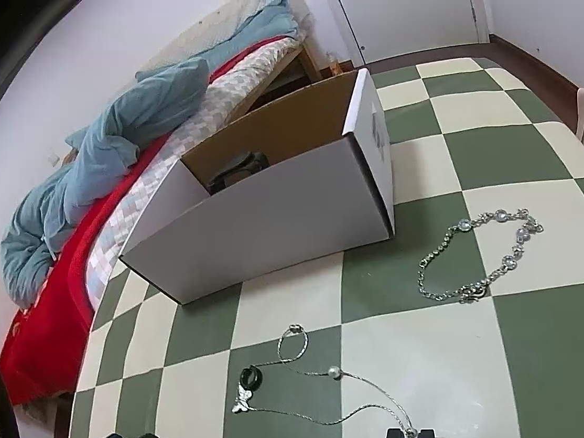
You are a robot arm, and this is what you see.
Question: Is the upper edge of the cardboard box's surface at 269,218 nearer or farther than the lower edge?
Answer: Nearer

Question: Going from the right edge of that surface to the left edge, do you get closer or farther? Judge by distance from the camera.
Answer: Farther

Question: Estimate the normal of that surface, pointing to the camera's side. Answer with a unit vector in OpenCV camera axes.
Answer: x=-0.13, y=0.68, z=-0.72

